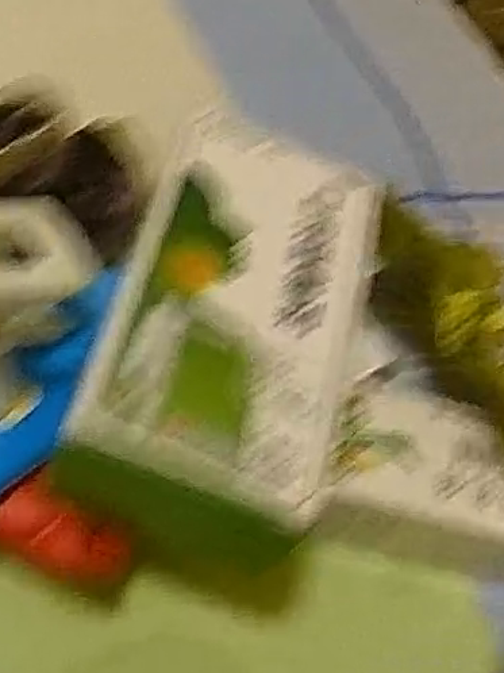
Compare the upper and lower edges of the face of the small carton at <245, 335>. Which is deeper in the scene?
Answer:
Upper.
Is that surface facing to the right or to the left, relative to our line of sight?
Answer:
Right.
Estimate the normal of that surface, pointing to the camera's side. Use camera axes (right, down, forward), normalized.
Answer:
x=0.36, y=-0.57, z=-0.74
